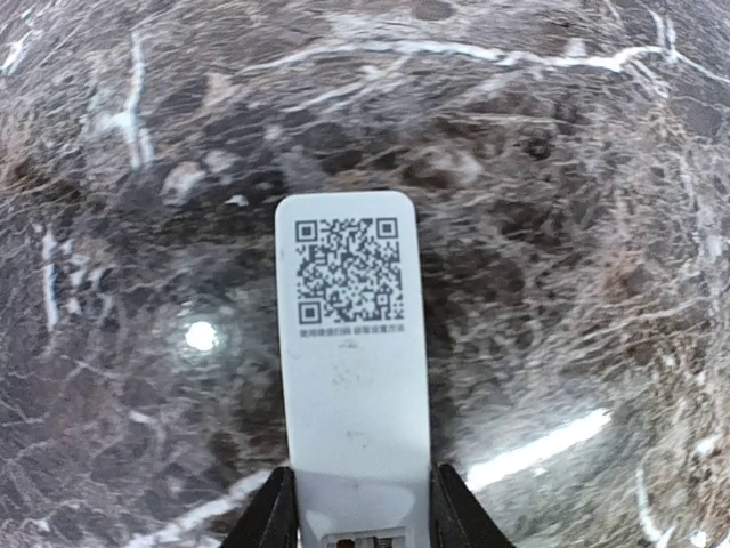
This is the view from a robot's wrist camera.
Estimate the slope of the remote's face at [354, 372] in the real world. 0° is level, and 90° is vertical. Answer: 5°.
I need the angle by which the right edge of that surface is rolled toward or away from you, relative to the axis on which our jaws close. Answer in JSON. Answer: {"direction": "away", "degrees": 2}
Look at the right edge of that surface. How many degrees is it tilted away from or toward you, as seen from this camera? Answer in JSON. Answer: {"direction": "away", "degrees": 1}
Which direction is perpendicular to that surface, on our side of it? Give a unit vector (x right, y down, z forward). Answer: x=0.05, y=-0.12, z=-0.99
